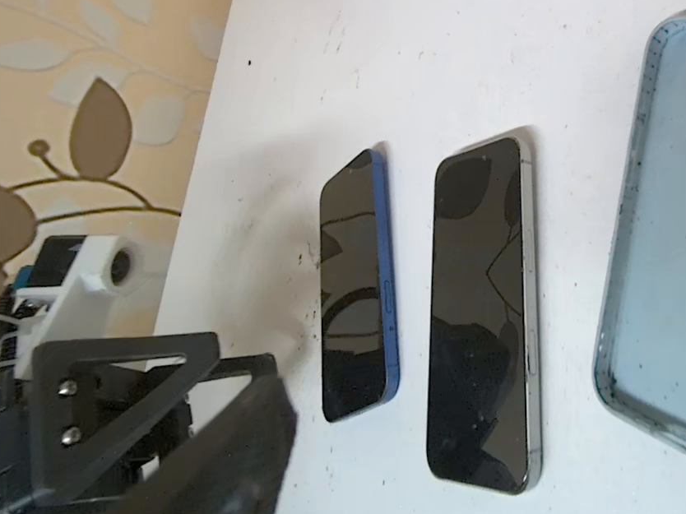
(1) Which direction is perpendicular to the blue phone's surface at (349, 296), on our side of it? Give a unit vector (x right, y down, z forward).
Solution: [-0.87, -0.09, -0.49]
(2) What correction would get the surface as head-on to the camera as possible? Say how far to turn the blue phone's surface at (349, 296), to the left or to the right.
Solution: turn it 60 degrees right
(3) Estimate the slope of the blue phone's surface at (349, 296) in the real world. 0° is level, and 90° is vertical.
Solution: 2 degrees
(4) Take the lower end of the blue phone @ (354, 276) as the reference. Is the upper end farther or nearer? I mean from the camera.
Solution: farther
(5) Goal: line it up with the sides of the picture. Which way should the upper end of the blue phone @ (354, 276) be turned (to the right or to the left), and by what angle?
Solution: turn it 1 degree right
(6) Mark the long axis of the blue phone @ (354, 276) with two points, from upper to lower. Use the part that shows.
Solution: (352, 149) and (356, 417)
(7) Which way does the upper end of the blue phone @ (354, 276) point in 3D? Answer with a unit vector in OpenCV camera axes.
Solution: [-0.05, -0.96, 0.27]
